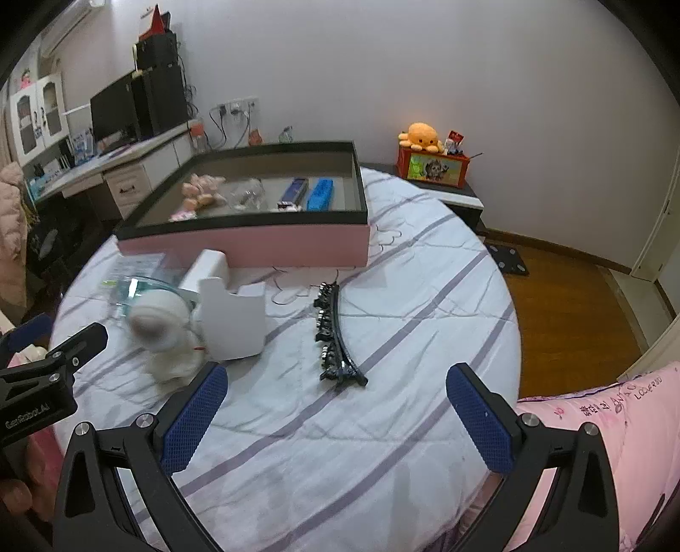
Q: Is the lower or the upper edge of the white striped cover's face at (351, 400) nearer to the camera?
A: lower
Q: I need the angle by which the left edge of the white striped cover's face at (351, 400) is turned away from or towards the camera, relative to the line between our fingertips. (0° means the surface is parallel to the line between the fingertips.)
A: 1 degree away
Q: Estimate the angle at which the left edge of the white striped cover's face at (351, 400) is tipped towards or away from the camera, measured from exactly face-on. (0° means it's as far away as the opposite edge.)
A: 3 degrees towards
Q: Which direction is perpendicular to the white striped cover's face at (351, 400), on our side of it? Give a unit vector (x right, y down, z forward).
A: (0.01, -0.72, -0.69)
